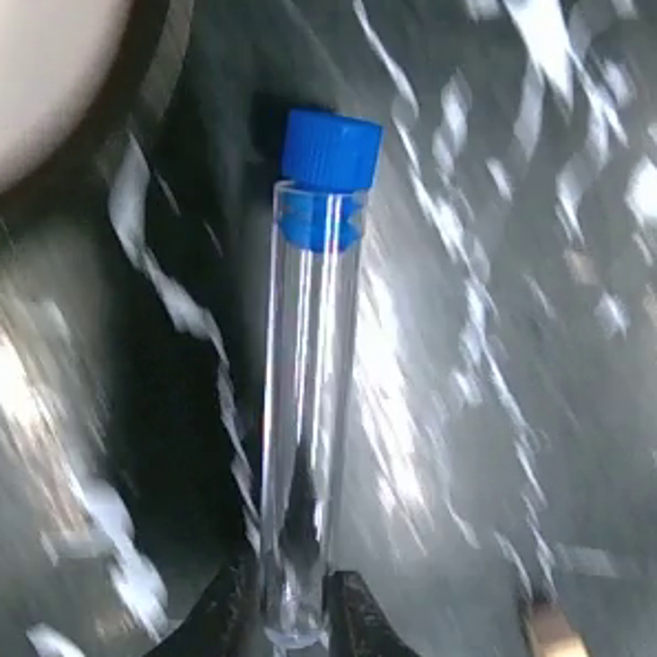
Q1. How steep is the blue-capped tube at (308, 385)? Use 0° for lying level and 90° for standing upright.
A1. 6°

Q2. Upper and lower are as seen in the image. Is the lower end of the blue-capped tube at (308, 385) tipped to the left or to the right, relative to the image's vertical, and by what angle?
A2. 4° to the left

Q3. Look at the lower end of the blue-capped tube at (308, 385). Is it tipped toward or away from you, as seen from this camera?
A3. Away from me

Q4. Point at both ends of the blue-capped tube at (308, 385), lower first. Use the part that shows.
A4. (290, 643) and (327, 113)

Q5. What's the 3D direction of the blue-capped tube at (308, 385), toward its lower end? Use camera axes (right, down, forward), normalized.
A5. [-0.07, 0.93, 0.35]

